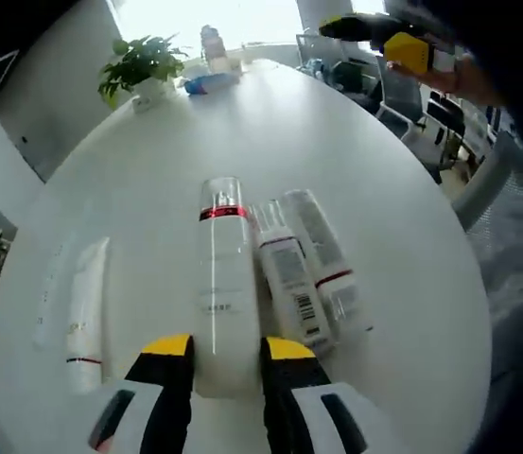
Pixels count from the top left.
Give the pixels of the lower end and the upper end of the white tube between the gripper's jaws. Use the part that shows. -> (229, 397) and (222, 178)
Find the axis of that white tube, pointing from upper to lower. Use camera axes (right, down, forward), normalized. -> x=0.13, y=0.79, z=-0.60
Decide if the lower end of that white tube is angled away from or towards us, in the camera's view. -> Towards.
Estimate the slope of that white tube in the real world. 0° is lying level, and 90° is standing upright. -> 0 deg.
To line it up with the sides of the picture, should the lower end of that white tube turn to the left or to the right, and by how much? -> Turn it 2 deg left.
